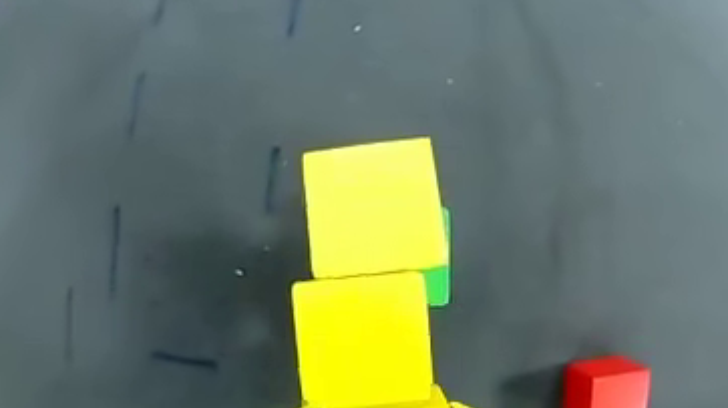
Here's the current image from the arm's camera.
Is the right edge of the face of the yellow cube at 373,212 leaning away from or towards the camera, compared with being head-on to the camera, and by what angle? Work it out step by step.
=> Normal (right, down, forward): [-0.04, -0.14, -0.99]
Result: Towards by 1°.
